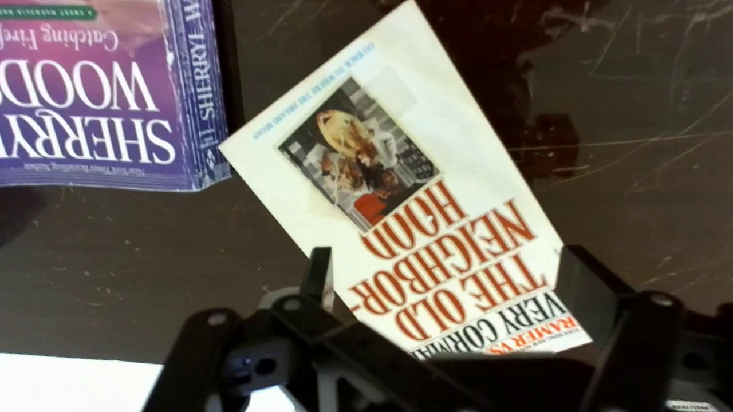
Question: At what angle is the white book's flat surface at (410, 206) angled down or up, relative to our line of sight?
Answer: 22° down

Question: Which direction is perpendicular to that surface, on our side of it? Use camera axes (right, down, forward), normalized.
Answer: (-0.16, 0.38, -0.91)

